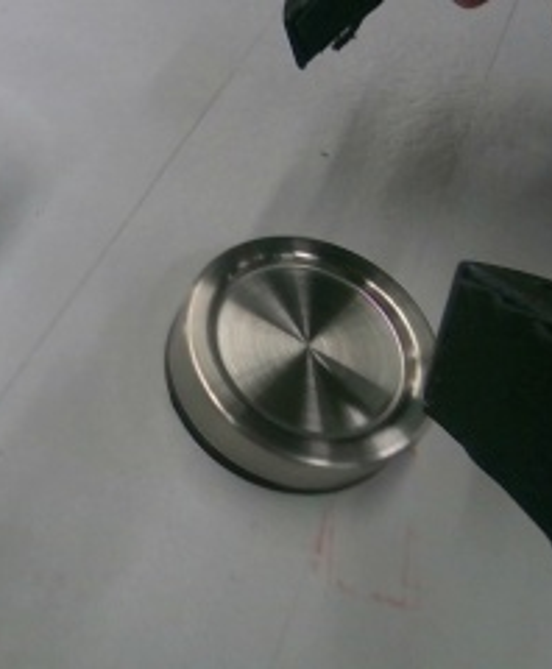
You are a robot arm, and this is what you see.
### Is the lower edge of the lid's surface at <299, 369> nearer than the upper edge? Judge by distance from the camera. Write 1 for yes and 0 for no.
1

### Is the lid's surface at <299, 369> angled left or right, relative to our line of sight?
right

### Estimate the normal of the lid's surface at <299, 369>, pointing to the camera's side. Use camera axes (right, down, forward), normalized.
x=0.36, y=-0.47, z=-0.80

